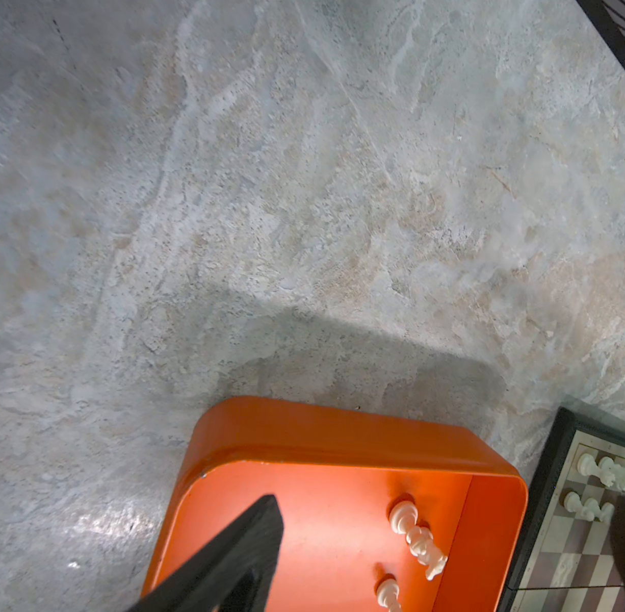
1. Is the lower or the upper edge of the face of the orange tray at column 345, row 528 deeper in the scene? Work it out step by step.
Normal (right, down, forward): x=0.15, y=0.14, z=-0.98
Result: lower
